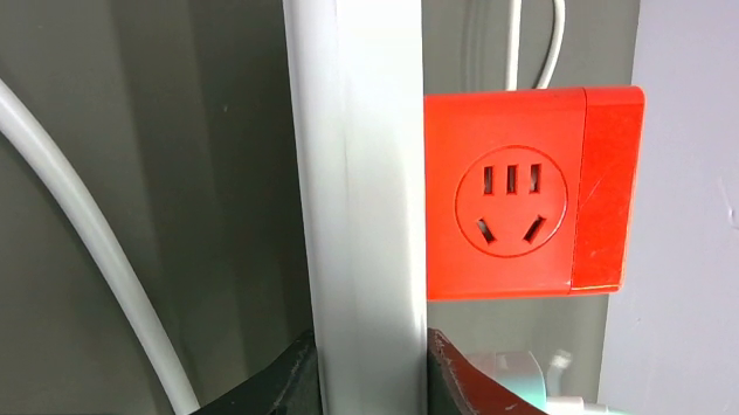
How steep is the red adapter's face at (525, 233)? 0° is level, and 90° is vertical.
51 degrees
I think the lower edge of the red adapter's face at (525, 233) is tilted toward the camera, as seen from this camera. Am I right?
no
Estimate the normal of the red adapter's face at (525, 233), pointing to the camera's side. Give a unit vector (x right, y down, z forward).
[-0.03, 0.13, -0.99]
